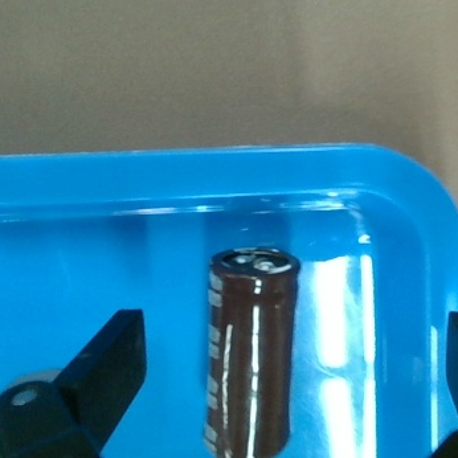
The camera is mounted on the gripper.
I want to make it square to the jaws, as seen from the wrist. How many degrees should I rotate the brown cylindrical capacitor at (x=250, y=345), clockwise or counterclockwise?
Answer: turn it 5 degrees CCW
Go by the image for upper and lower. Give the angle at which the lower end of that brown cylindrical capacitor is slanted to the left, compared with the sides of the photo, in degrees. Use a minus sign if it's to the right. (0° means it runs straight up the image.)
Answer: 3
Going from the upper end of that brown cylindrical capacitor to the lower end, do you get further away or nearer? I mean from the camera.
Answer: further away
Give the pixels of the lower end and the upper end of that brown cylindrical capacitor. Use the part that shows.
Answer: (x=244, y=457) and (x=255, y=247)
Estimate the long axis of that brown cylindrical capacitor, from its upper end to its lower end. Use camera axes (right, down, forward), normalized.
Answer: [-0.03, 0.97, 0.24]
